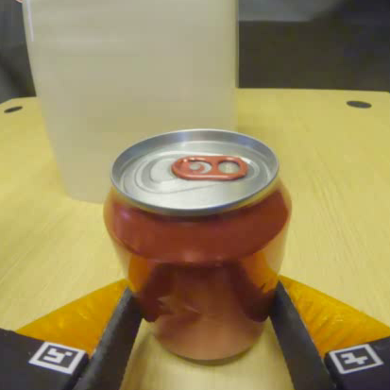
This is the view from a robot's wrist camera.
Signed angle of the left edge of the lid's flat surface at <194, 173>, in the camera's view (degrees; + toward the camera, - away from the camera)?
-3

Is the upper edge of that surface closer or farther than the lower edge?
farther

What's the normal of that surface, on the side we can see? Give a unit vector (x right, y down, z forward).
[-0.04, -0.74, -0.67]

